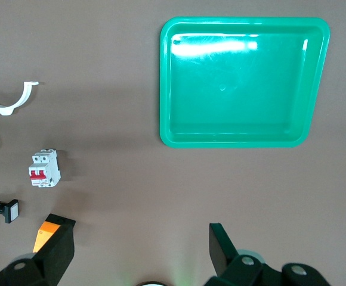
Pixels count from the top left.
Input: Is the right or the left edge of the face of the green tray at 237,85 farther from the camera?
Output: Right.
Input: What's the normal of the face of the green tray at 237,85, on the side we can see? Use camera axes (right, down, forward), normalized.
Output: x=0.09, y=0.31, z=-0.95
